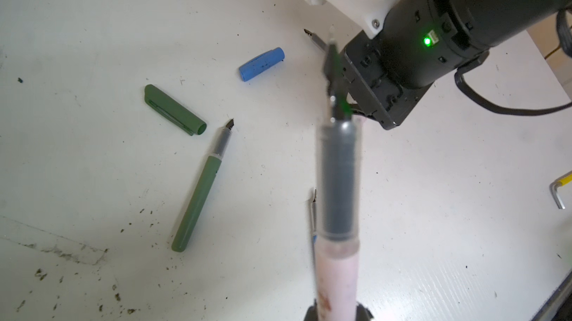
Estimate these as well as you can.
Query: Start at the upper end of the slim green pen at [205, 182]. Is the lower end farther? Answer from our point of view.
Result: no
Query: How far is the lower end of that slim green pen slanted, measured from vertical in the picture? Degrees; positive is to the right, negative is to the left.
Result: -23
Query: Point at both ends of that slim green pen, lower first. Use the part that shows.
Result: [176, 251] and [232, 119]
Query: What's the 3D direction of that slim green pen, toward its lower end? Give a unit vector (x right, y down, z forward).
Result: (-0.29, 0.87, -0.41)
